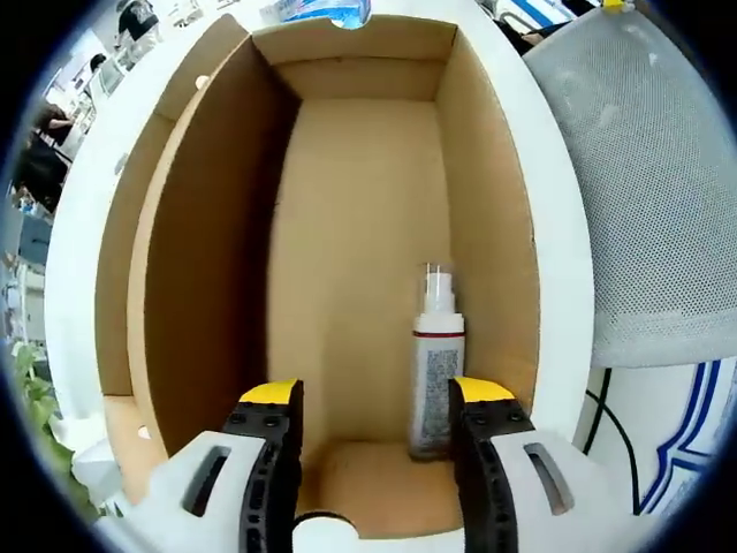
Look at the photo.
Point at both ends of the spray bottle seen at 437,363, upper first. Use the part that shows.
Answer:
440,264 and 425,459
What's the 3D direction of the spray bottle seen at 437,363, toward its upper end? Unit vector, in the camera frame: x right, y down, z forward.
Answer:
(0.07, -0.98, 0.20)
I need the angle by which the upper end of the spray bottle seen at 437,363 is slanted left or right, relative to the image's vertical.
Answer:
Right by 4°
